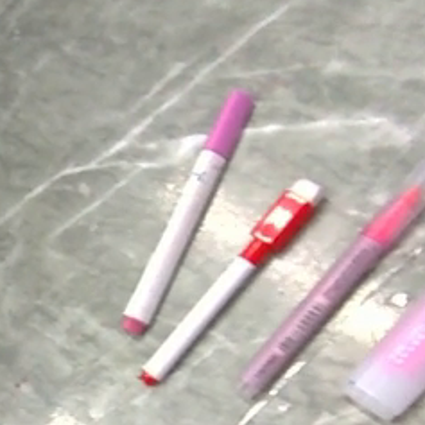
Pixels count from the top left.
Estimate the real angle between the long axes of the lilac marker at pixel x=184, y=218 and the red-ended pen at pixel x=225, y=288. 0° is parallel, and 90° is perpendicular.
16 deg
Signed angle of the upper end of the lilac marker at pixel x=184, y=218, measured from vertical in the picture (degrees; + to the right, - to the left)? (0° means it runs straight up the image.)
26
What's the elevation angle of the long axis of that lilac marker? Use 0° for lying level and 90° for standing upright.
0 deg
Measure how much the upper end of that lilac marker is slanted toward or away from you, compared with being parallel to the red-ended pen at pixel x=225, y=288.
9 deg away
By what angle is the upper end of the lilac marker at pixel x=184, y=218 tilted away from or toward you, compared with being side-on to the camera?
13 deg away
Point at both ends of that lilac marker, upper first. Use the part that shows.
x=246, y=91 and x=129, y=332
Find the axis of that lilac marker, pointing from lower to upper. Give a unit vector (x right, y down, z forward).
x=0.38, y=-0.89, z=0.24
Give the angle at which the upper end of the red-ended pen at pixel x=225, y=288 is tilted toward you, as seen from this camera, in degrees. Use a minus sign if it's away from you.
-2
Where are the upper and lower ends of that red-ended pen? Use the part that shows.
x=315, y=183 and x=145, y=382
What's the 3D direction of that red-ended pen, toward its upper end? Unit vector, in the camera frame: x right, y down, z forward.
x=0.60, y=-0.80, z=0.10
